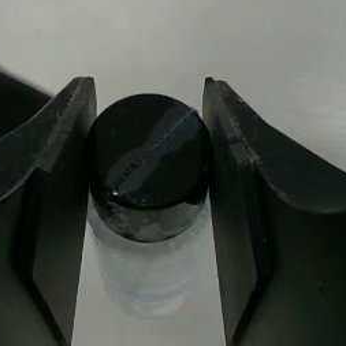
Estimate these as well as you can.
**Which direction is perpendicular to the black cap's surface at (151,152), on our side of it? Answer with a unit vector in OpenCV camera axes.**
x=0.03, y=-0.49, z=-0.87

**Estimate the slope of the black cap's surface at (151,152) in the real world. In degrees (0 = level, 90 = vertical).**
44 degrees

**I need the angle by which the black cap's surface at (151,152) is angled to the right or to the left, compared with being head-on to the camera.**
0 degrees

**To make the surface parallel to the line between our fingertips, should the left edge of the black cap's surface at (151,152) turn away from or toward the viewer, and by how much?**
Turn it 1 degree away from the viewer

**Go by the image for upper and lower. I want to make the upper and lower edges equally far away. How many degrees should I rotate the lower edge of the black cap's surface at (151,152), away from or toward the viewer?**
Turn it 32 degrees away from the viewer

